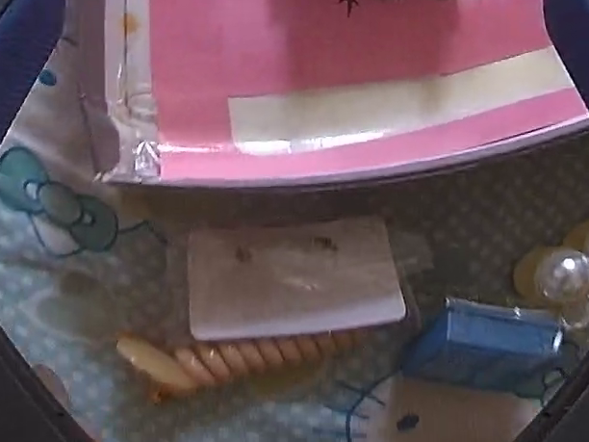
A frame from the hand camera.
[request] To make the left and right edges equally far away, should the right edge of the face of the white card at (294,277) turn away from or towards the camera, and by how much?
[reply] 0 degrees
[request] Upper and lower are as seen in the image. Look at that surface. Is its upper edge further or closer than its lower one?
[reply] further
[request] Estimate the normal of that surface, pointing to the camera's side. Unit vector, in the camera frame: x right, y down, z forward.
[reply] [0.00, -0.37, -0.93]
